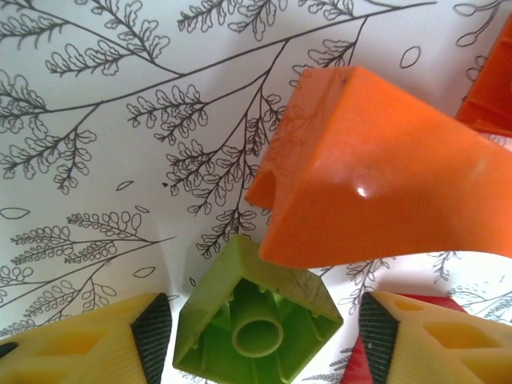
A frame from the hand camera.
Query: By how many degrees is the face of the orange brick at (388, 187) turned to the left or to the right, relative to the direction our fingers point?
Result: 8° to the right
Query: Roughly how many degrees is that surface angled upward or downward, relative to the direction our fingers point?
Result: 5° upward
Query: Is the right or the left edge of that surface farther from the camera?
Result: the right edge
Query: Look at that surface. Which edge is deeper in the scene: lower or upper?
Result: the lower edge
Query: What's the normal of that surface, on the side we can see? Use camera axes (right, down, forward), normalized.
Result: (0.12, 0.34, -0.93)
